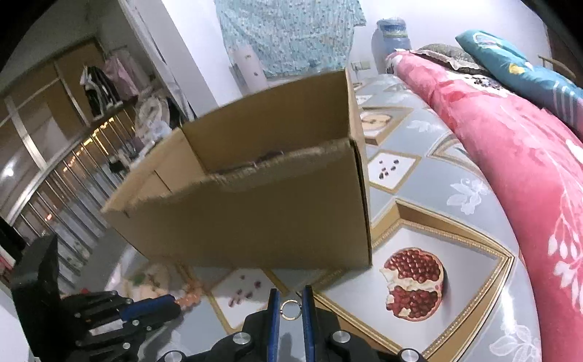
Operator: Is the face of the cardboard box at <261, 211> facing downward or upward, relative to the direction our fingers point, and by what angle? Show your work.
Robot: Normal (right, down, forward): (-0.18, 0.63, -0.75)
Fingers: (-0.01, 0.01, 1.00)
Result: 41 degrees down
